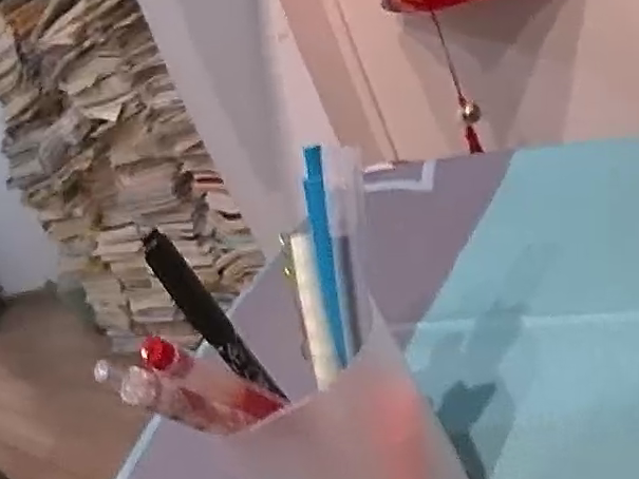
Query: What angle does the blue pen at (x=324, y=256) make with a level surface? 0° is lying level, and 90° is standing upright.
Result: 65°
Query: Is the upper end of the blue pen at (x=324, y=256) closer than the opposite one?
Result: yep
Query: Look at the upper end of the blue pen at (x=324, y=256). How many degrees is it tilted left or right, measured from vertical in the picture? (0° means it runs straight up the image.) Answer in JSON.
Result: {"direction": "left", "degrees": 9}
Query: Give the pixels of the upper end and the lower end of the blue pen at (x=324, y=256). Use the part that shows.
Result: (x=309, y=145) and (x=344, y=365)
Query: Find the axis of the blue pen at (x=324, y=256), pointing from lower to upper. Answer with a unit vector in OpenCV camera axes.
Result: x=-0.17, y=-0.98, z=-0.12
